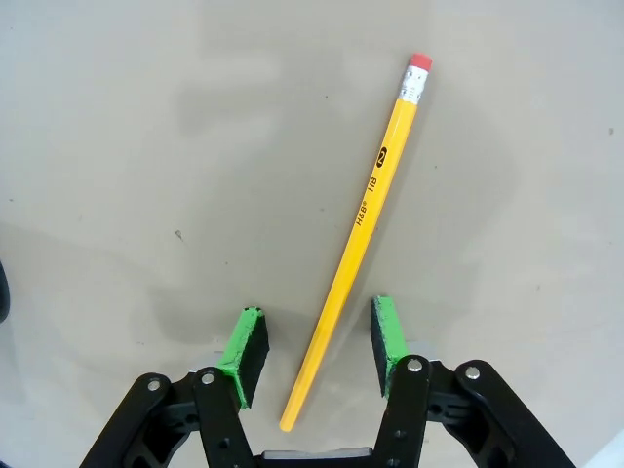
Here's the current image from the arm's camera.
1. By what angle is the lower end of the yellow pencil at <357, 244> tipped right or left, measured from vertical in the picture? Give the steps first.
Ends: lower <283, 430>; upper <422, 54>
Result: left by 20°
